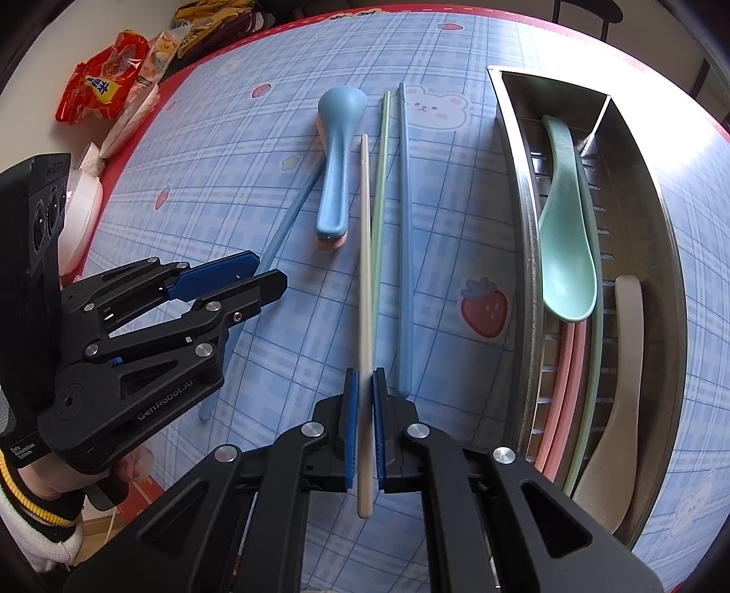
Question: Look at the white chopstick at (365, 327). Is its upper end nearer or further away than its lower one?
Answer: further away

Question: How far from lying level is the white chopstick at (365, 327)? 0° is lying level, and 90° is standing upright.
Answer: 9°

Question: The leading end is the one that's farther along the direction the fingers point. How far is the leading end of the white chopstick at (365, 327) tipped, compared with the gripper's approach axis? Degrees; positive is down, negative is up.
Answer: -55

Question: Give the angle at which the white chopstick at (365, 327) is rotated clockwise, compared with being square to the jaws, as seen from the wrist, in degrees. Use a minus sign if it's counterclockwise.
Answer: 0

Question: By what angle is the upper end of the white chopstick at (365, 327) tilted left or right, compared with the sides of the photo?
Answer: 0°

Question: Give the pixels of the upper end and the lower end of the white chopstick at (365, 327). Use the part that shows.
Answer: (364, 134) and (365, 518)

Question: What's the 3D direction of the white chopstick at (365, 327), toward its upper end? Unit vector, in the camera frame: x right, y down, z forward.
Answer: (0.00, -0.93, 0.37)

